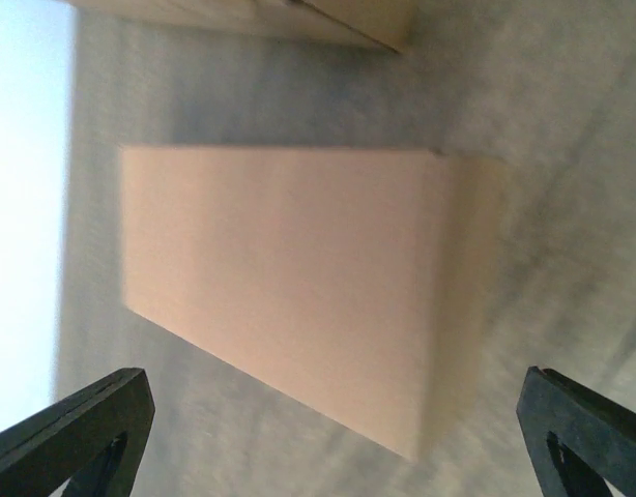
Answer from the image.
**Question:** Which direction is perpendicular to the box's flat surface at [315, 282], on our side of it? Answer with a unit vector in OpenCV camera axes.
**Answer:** x=-0.64, y=0.11, z=-0.76

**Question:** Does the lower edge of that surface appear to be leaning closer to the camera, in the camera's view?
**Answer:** Nope.

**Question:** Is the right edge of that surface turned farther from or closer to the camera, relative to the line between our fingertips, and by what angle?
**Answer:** 38 deg closer.

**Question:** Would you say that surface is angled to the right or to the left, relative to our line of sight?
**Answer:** Left.

